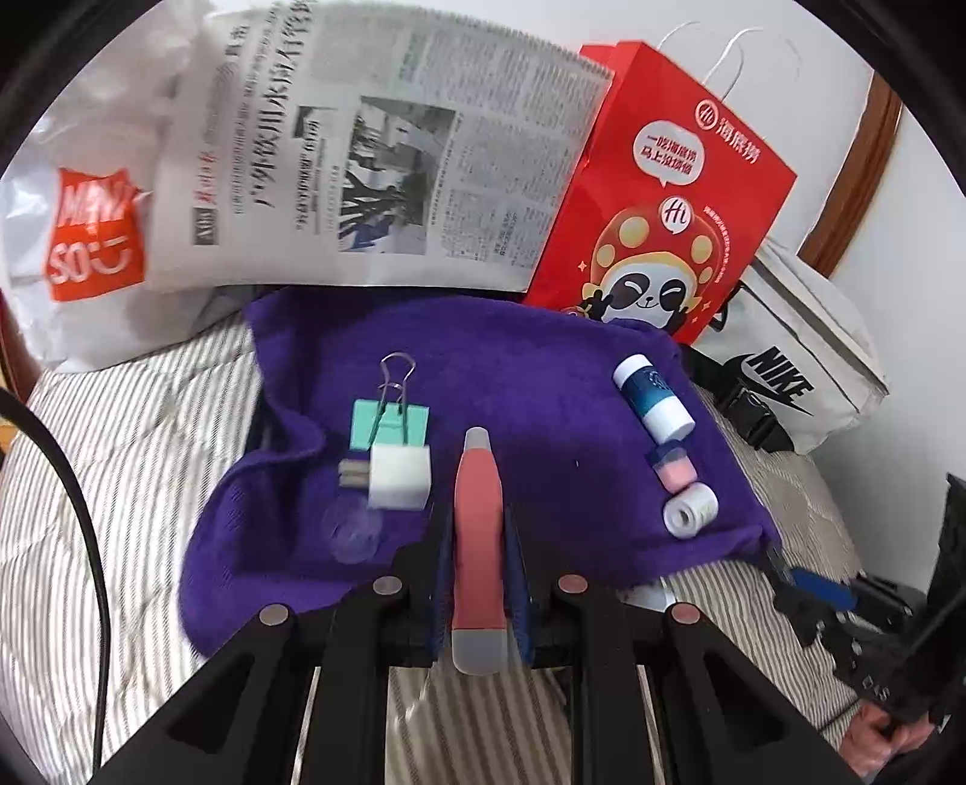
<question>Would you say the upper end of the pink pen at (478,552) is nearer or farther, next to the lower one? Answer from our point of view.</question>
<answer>farther</answer>
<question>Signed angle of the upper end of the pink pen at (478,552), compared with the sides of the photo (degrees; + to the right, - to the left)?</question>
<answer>-1</answer>
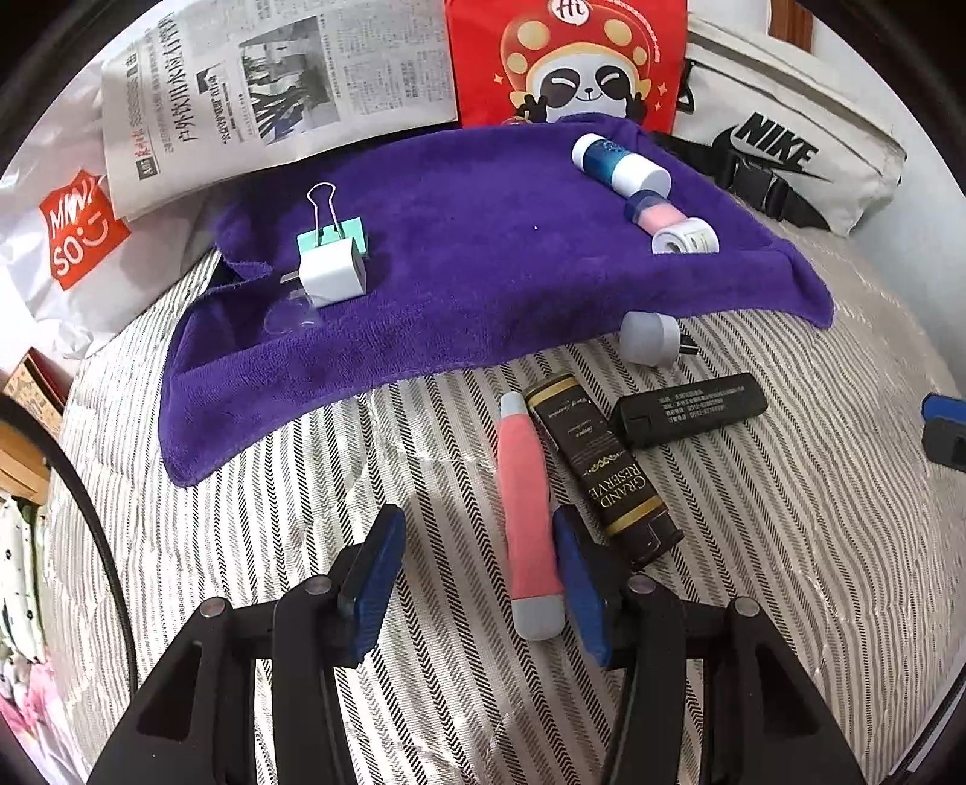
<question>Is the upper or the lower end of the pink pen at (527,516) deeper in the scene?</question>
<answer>upper</answer>
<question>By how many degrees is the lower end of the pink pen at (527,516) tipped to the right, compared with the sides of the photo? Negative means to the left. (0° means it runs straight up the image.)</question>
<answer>5</answer>
